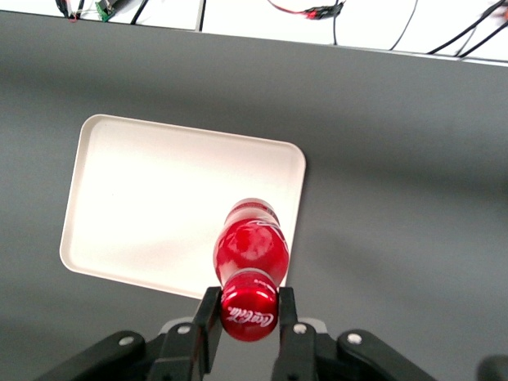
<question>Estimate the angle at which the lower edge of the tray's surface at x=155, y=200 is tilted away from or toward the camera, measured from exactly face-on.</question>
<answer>Toward by 1°</answer>
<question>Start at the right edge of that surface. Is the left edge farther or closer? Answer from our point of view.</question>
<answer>Farther</answer>
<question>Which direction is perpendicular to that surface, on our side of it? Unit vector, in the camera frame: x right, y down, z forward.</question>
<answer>[-0.13, -0.04, -0.99]</answer>
